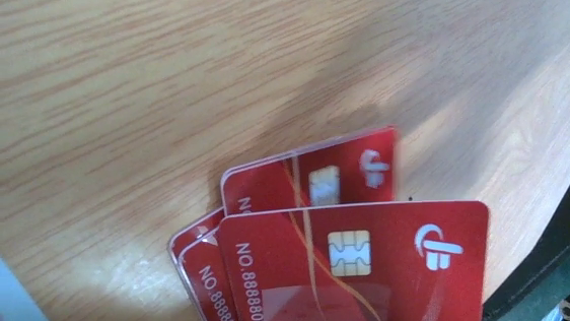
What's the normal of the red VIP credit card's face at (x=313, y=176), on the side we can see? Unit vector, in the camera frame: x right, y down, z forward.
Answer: [0.63, 0.10, -0.77]
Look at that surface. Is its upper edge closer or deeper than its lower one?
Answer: Closer.
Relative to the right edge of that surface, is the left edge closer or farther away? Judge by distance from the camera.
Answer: Closer.
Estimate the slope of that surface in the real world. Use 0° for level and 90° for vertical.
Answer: 4°.
